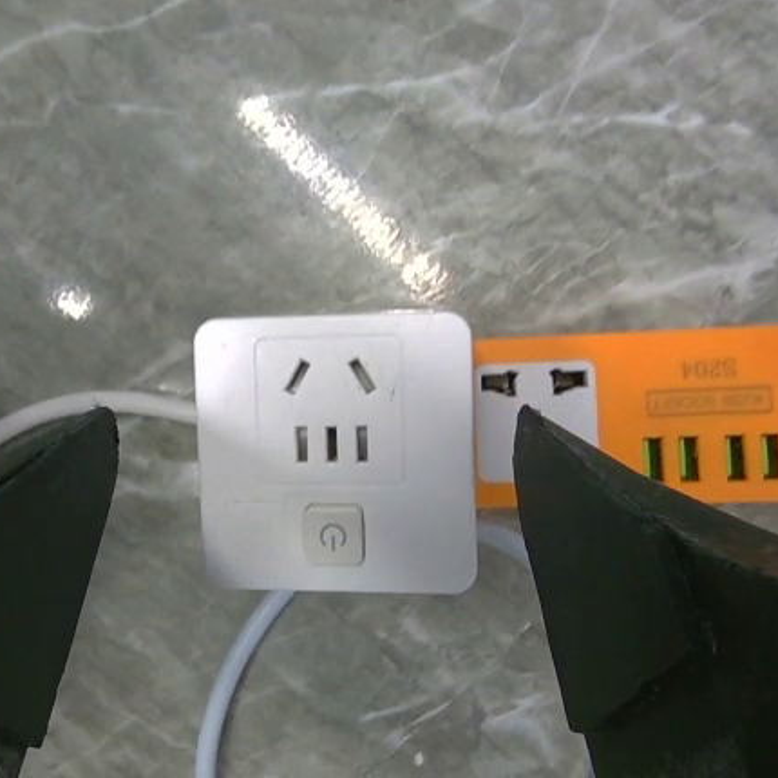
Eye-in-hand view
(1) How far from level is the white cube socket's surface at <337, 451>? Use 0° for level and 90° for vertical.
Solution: 2°.
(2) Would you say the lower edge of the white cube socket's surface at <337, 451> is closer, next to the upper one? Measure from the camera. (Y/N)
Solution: N
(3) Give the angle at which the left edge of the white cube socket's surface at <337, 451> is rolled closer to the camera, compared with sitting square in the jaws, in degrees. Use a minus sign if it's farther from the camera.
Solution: -7
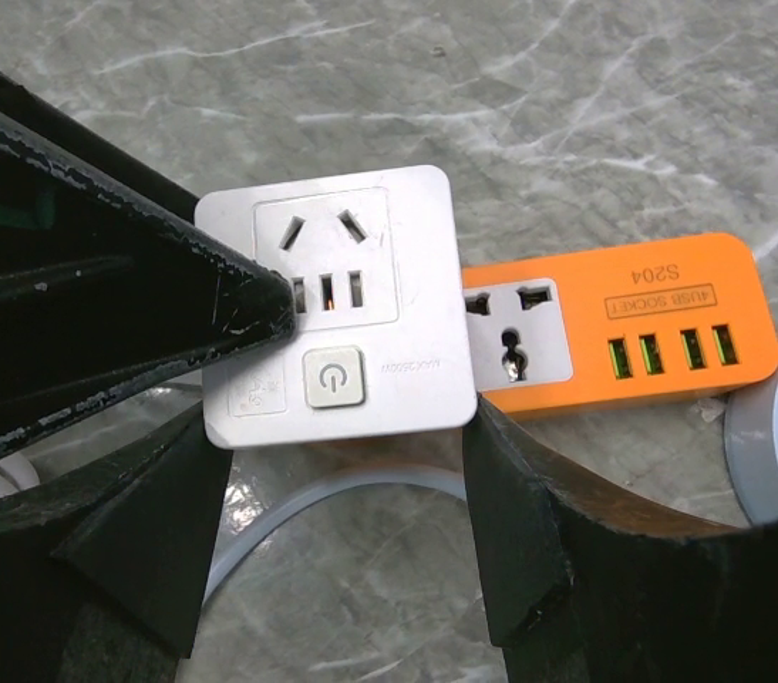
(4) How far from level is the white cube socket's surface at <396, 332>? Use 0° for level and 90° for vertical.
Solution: 3°.
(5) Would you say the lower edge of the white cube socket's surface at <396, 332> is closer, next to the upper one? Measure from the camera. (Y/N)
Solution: Y
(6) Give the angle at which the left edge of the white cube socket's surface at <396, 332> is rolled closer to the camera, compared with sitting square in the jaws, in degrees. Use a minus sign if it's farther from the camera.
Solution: -5
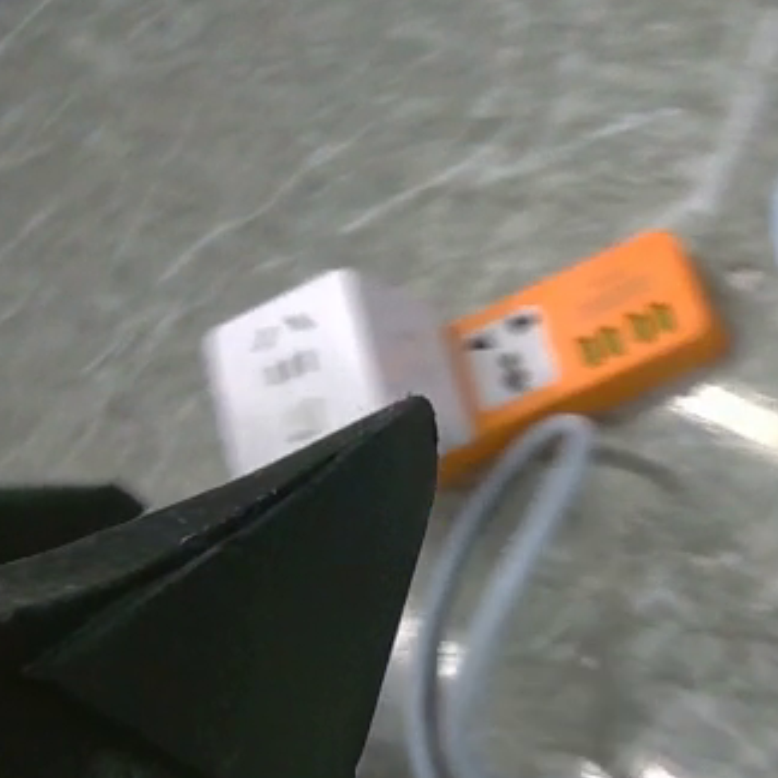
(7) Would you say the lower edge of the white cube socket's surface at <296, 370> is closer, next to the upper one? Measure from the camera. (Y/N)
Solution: Y
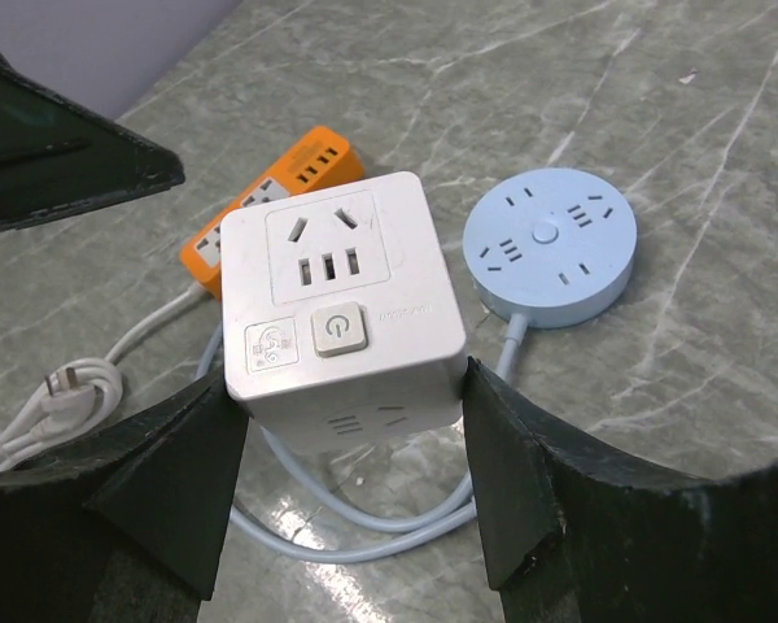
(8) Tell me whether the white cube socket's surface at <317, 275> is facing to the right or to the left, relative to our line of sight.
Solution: Left.
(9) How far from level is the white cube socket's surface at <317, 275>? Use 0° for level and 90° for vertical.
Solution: 12°.
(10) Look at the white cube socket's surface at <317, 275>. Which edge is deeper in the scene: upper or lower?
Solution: Upper.
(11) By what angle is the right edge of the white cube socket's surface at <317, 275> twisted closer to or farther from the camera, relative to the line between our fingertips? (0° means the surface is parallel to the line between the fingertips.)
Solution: Closer by 7°.
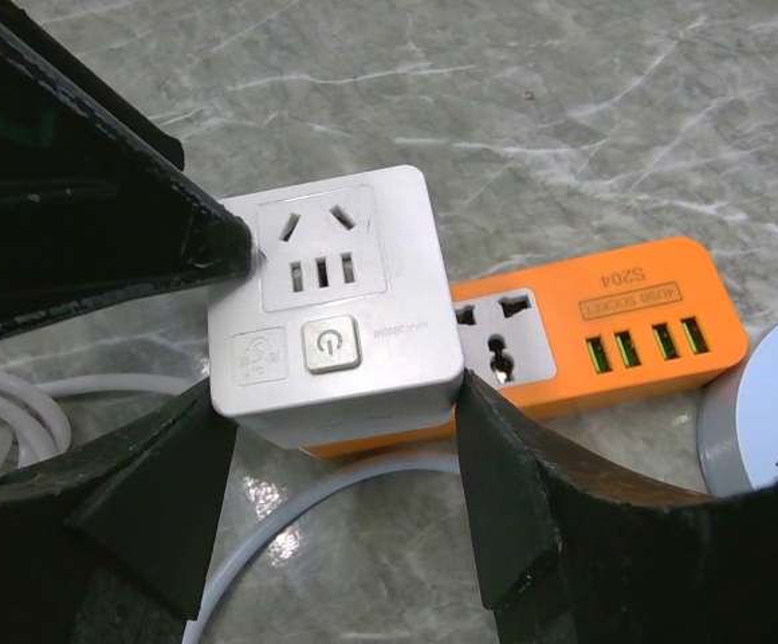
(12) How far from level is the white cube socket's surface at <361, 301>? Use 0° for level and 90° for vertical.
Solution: 3°.
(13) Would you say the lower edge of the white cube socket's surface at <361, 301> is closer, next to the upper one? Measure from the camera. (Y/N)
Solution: Y
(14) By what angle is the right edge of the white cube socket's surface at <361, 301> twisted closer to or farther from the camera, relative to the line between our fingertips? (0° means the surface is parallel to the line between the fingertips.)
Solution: Closer by 8°.
